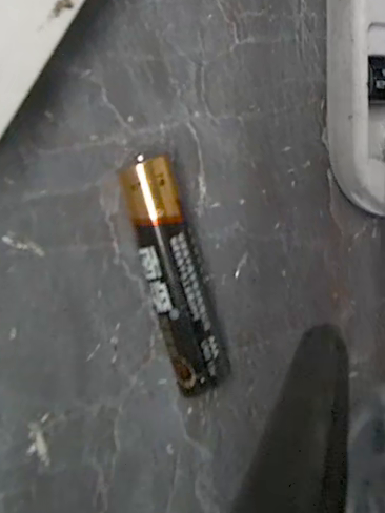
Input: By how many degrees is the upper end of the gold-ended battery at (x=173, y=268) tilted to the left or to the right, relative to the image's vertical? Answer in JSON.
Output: {"direction": "left", "degrees": 16}
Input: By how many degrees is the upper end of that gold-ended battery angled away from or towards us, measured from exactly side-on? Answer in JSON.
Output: {"direction": "towards", "degrees": 8}
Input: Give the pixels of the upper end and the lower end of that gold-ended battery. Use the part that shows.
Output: (x=140, y=155) and (x=207, y=390)
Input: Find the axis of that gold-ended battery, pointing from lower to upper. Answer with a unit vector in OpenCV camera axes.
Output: [-0.33, -0.93, -0.14]
